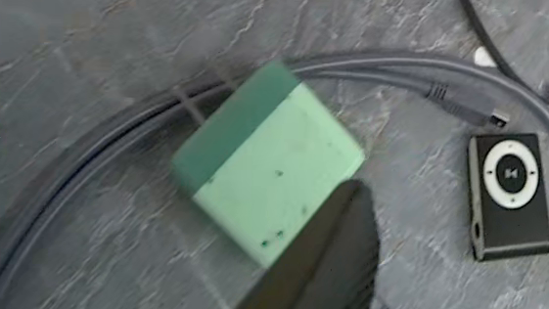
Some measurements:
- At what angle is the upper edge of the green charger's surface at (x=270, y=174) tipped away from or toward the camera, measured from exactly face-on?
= Away by 2°.
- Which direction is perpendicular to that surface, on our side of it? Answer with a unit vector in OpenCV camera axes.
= x=0.01, y=-0.05, z=-1.00
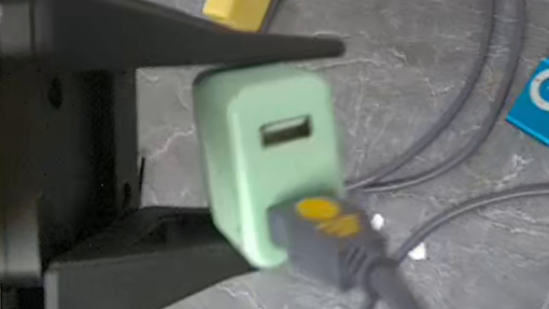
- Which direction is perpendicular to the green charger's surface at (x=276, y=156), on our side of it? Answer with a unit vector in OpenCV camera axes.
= x=0.28, y=0.09, z=-0.96
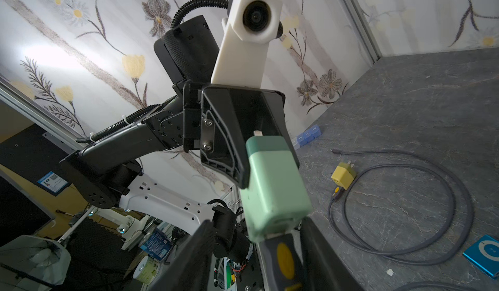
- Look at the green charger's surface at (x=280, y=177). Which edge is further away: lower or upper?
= Upper.
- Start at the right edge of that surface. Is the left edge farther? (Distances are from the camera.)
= No.
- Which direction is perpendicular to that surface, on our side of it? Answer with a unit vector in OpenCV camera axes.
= x=0.17, y=-0.61, z=-0.77
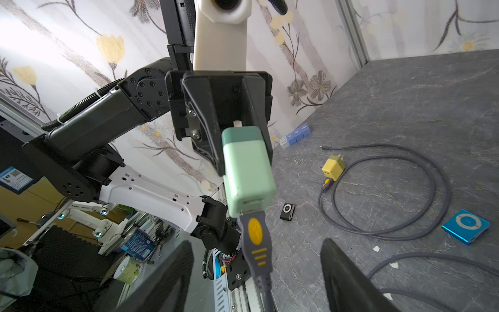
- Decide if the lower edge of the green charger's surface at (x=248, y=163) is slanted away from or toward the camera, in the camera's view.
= Toward.
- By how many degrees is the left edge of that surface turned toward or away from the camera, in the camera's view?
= Toward by 7°.
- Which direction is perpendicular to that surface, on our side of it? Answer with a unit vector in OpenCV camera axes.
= x=0.12, y=-0.42, z=-0.90
